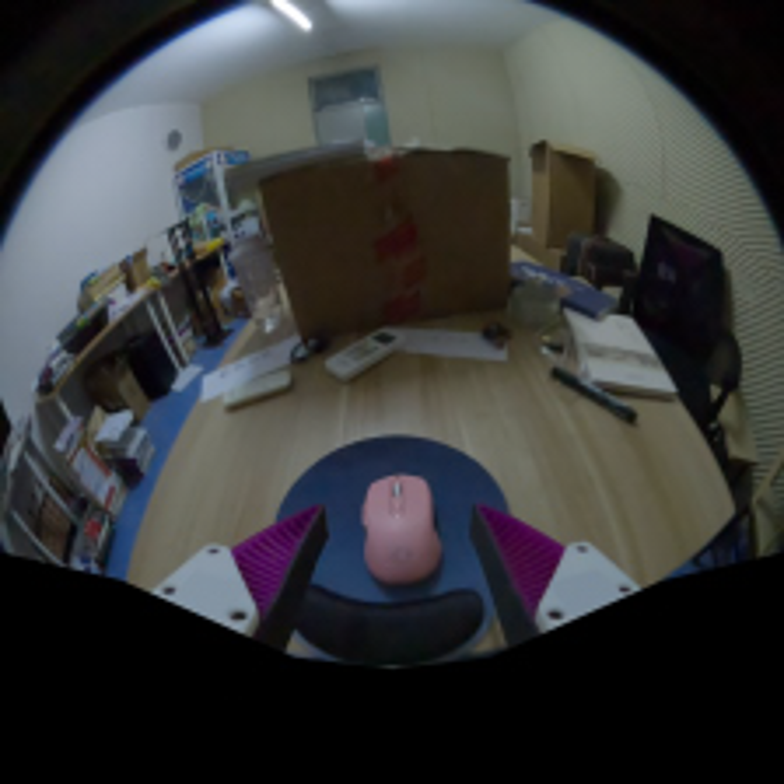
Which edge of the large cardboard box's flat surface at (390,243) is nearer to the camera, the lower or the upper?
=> The upper edge.
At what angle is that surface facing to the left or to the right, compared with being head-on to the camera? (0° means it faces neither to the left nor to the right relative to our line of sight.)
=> 8 degrees to the right.
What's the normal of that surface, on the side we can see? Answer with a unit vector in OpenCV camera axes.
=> (0.14, 0.62, -0.77)
